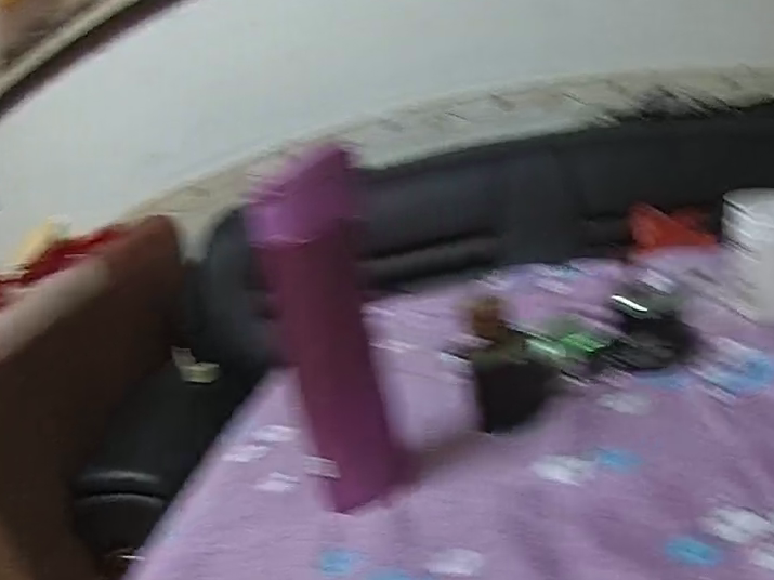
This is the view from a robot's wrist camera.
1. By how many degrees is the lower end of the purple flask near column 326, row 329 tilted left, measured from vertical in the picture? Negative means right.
-12
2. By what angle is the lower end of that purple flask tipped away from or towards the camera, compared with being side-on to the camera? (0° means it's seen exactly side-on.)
Away by 12°
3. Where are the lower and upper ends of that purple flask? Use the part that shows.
column 372, row 502 and column 297, row 153
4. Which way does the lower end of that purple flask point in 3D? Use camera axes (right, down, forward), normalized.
[0.21, 0.96, 0.16]
